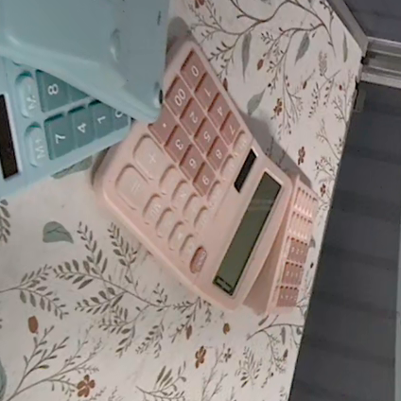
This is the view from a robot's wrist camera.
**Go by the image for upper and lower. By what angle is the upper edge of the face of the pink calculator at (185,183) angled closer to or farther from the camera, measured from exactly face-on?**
closer to the camera by 7 degrees

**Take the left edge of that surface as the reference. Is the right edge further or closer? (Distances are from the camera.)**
further

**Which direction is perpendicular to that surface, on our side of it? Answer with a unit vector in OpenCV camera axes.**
[0.76, 0.09, -0.64]

